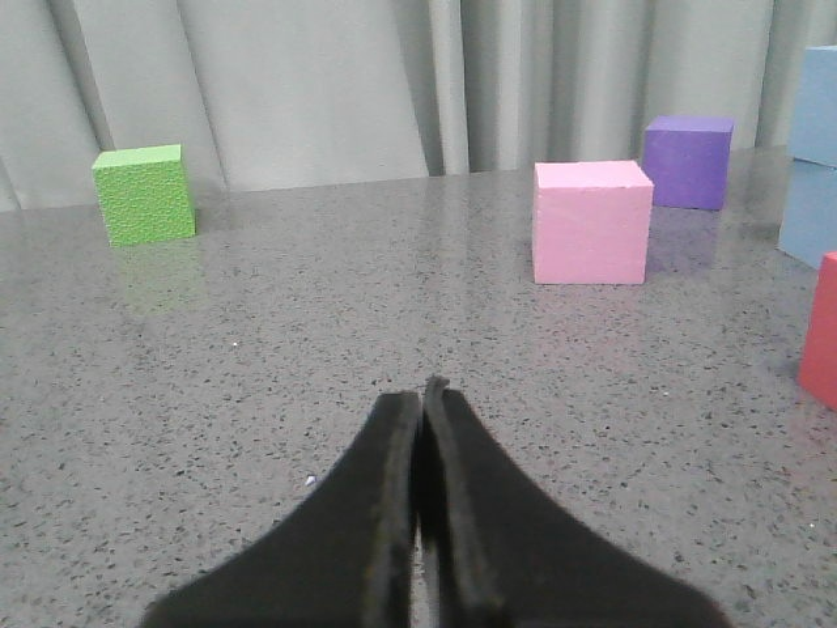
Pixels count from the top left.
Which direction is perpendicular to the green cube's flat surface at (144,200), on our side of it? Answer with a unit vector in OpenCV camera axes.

[0.32, 0.45, -0.83]

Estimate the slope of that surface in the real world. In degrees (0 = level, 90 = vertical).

87 degrees.

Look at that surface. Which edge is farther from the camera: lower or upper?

The lower edge.

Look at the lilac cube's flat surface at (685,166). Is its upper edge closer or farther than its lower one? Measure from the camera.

Closer.

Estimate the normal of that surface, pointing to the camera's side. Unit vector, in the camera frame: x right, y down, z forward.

[-0.46, 0.42, -0.78]

